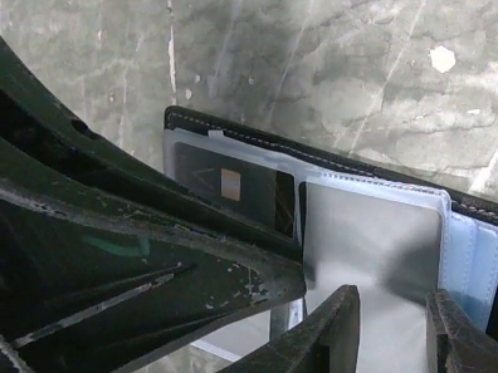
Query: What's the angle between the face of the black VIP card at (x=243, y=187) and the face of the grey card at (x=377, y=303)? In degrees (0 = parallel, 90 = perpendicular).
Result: 2 degrees.
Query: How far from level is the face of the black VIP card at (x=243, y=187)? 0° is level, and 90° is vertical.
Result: 3 degrees.
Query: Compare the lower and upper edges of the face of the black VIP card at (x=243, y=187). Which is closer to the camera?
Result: Upper.
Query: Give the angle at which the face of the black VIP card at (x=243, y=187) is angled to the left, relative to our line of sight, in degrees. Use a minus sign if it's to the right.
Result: 47
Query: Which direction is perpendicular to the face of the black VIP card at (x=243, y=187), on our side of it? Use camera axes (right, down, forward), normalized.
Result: [-0.71, 0.17, -0.68]
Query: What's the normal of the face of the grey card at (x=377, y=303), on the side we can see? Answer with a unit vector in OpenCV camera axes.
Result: [-0.72, 0.19, -0.66]
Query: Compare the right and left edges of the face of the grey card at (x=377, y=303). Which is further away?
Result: Left.
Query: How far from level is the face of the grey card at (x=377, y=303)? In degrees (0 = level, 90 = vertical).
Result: 2 degrees.
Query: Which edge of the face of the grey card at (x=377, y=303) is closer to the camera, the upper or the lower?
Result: Upper.
